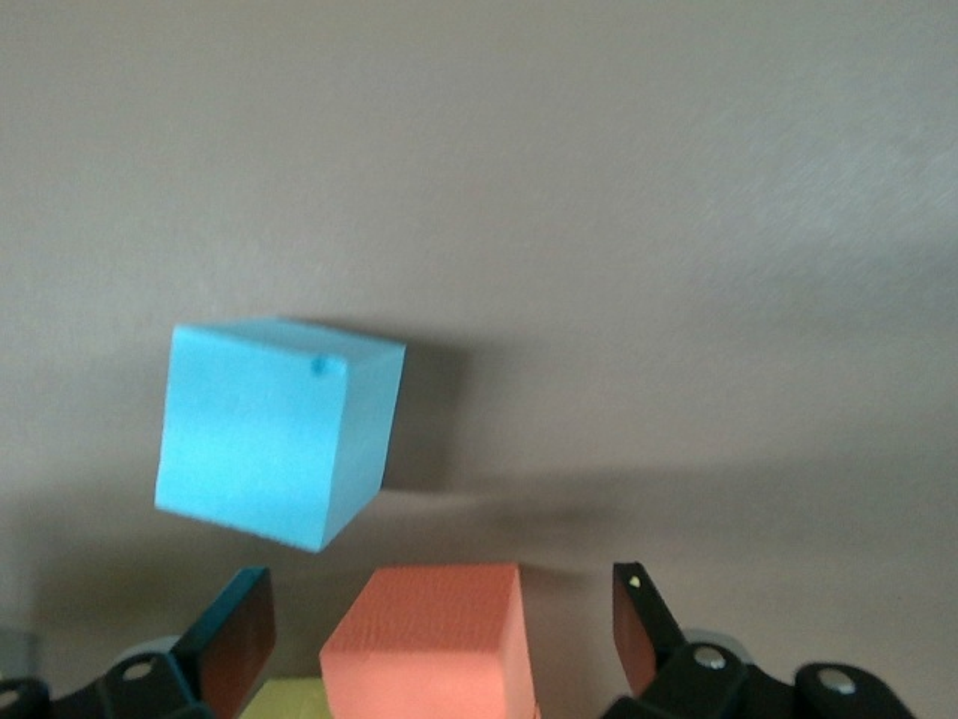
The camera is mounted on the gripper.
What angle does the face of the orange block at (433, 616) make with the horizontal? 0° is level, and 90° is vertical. 87°
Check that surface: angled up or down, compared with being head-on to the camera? up
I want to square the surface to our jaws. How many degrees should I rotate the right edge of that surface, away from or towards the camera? turn it 4° away from the camera
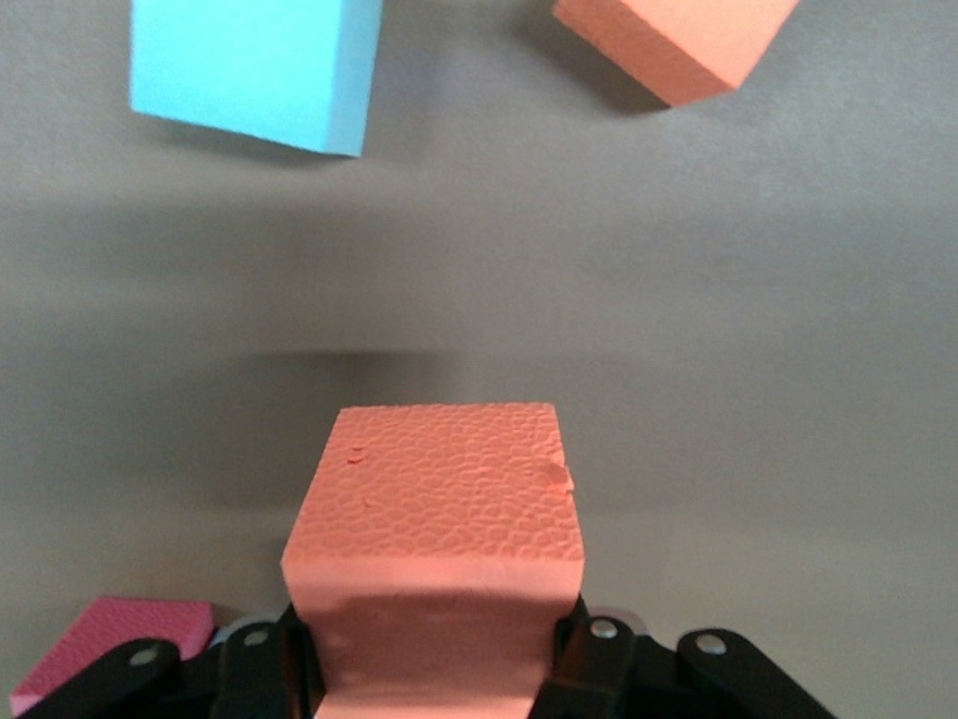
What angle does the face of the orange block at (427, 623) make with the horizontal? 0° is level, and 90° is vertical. 5°
